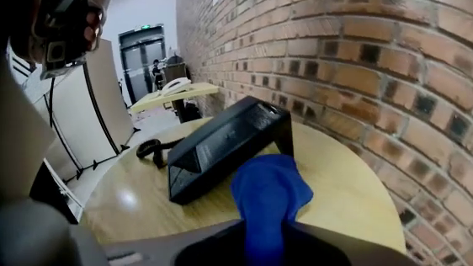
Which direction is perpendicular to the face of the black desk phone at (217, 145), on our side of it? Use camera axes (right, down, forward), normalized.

[-0.42, -0.71, -0.57]

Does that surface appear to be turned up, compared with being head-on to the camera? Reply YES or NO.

YES

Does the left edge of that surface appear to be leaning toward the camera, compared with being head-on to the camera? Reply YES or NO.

NO

